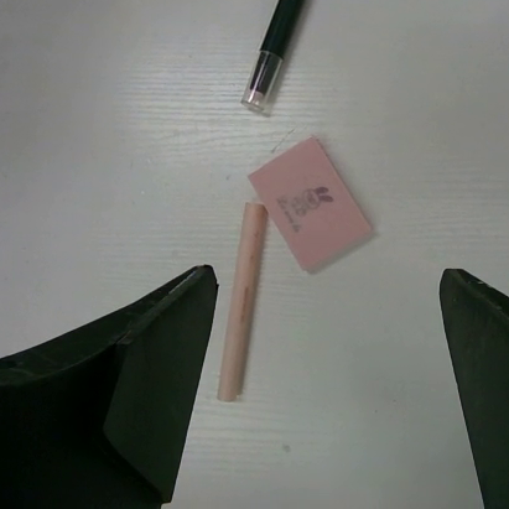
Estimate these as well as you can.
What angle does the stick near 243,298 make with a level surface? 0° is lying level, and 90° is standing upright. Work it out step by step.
Ends: upper 257,203; lower 228,401
Axis, lower to upper (right, down, forward): [0.14, -0.99, -0.09]
Up: [-0.27, 0.03, -0.96]
Result: 1°
